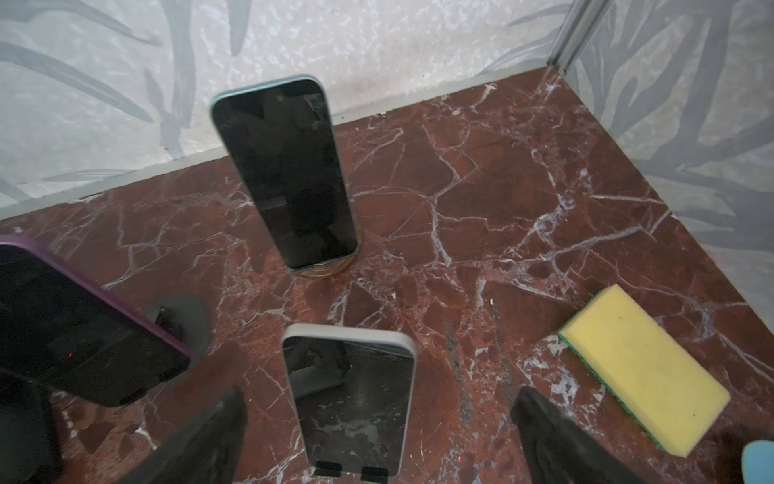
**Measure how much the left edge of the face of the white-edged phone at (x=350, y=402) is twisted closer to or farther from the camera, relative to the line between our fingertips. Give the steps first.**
Normal (right, down, forward): x=-0.05, y=0.52, z=-0.85
Line between the fingertips: x=1.00, y=0.00, z=0.05
Result: Farther from the camera by 5 degrees

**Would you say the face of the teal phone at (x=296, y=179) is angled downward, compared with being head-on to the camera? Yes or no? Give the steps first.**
Normal (right, down, forward): x=0.28, y=0.66, z=-0.70
Result: Yes

